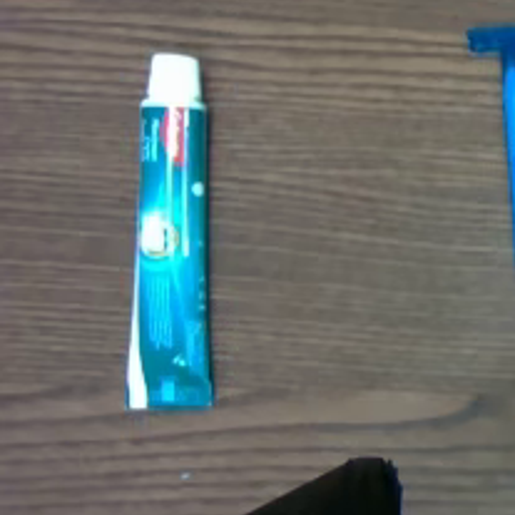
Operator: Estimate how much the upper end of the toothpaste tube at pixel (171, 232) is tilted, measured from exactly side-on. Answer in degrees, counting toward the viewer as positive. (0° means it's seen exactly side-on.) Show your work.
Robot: Ends: upper (171, 54); lower (172, 410)
Axis, lower to upper (right, down, forward): (-0.02, -1.00, 0.00)
Result: -1
